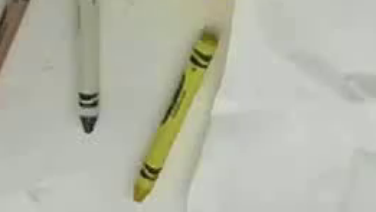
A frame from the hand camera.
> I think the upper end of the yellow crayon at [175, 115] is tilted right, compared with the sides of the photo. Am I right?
yes
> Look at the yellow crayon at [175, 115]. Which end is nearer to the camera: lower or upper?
upper
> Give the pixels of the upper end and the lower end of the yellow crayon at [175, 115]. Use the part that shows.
[214, 30] and [135, 201]
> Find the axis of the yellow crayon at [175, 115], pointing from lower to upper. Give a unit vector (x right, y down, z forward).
(0.39, -0.85, -0.36)
